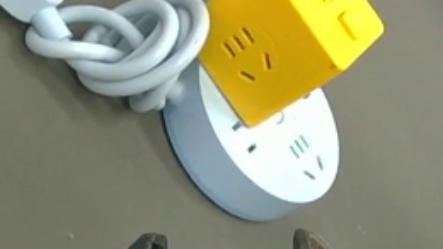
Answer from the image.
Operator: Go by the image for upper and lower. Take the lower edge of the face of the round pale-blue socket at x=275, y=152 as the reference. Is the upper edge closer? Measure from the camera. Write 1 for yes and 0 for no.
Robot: 0
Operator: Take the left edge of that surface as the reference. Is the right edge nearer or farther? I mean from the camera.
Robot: farther
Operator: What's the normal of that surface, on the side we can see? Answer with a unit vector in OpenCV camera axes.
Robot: [0.65, -0.40, -0.64]
